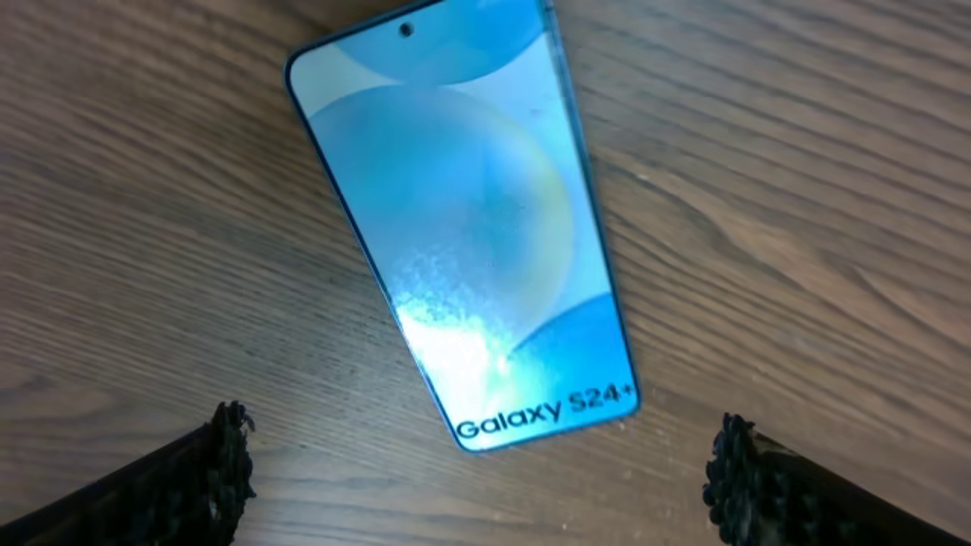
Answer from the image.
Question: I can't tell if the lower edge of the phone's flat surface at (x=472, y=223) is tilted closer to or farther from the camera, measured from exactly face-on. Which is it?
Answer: farther

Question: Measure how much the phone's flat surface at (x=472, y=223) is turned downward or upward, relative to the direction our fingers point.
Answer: 0 deg

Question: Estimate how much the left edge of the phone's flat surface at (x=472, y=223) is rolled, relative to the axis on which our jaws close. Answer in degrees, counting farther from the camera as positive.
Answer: -1

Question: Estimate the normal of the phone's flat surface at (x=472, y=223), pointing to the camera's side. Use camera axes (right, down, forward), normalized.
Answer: x=0.00, y=0.44, z=-0.90

